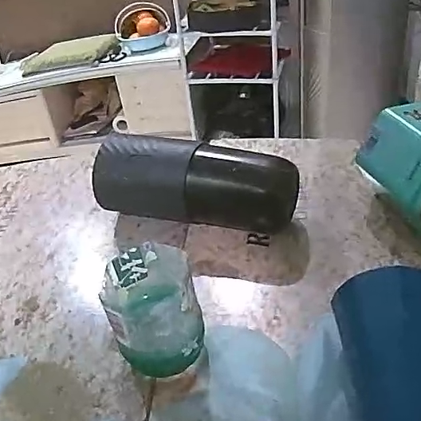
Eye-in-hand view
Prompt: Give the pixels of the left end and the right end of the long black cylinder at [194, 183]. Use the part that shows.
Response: [91, 166] and [296, 205]

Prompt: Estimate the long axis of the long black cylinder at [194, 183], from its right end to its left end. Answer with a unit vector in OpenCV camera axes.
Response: (-0.94, -0.21, 0.26)

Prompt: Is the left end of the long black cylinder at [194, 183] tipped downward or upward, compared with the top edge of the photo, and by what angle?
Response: 11 deg up

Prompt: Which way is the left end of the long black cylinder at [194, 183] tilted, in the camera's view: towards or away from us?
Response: Away

